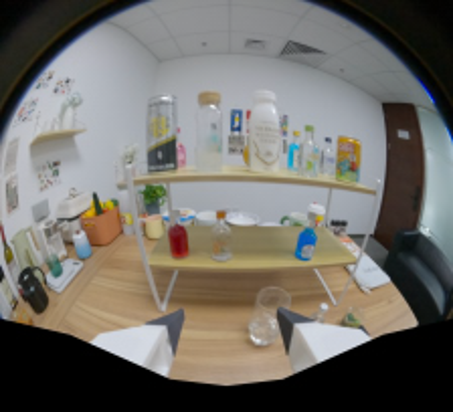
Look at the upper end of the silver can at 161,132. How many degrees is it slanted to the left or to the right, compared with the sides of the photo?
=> 1° right
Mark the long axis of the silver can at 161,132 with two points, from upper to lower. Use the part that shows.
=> 163,95 and 162,171
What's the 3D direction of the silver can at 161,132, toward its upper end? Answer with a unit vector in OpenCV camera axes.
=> (0.03, -0.95, -0.31)
